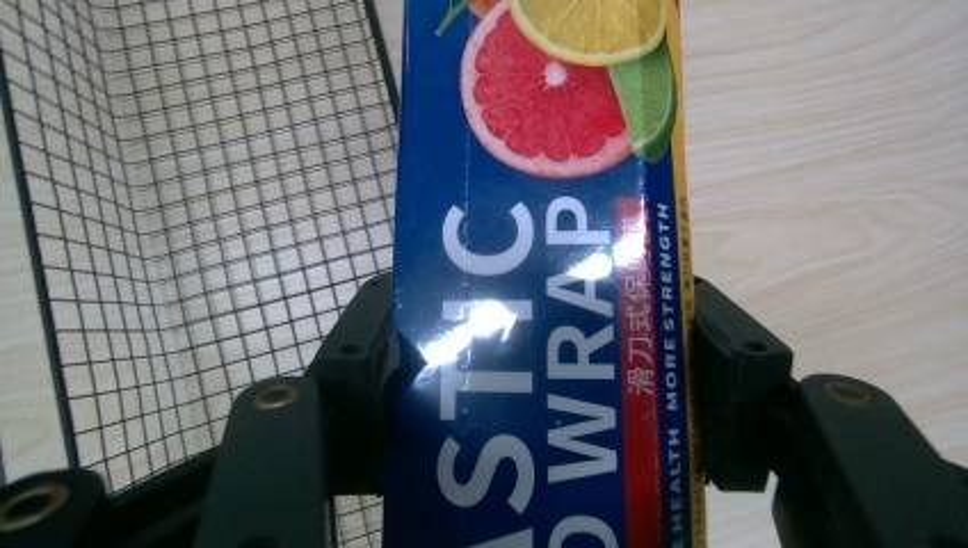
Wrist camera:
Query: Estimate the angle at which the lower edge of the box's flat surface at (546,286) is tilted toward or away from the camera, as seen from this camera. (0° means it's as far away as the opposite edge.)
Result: toward the camera by 6 deg
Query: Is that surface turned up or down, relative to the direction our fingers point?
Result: up
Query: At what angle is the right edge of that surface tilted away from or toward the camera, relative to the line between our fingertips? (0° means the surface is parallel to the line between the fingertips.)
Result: toward the camera by 1 deg
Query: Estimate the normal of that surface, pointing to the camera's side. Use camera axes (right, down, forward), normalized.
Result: x=-0.02, y=-0.13, z=-0.99
